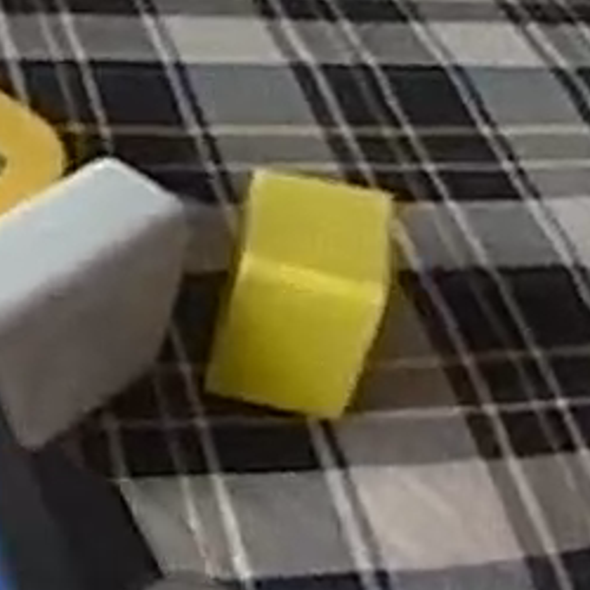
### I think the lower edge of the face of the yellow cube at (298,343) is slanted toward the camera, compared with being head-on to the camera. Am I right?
Nope.

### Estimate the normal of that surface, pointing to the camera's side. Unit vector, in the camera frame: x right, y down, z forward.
(-0.09, 0.59, -0.80)

